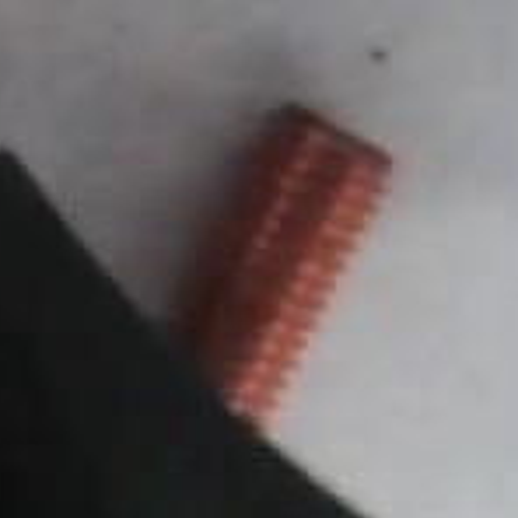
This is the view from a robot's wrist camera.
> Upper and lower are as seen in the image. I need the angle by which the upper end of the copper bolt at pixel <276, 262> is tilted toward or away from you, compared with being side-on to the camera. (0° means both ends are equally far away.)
5° toward
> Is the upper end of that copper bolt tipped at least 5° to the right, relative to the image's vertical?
yes
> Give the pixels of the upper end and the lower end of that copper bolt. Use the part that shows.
<344, 130> and <207, 396>
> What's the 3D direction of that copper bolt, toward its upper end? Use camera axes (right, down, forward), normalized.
x=0.47, y=-0.88, z=-0.10
